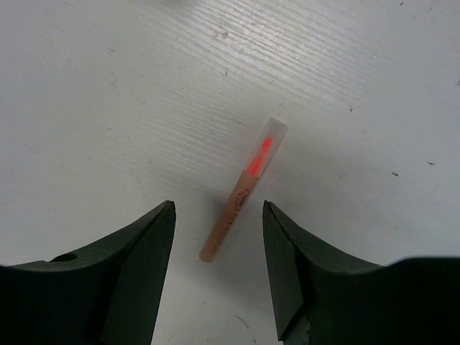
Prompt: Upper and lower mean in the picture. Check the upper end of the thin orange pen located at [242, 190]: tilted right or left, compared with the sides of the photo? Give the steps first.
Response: Ends: upper [280, 121]; lower [203, 260]
Result: Right

